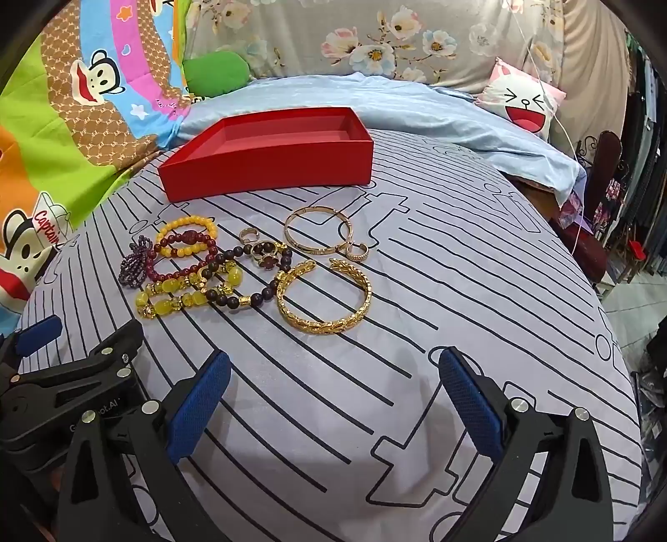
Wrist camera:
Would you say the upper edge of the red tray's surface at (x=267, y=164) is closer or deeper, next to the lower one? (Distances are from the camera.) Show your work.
Normal (right, down, forward): [0.03, 0.73, -0.68]
Result: closer
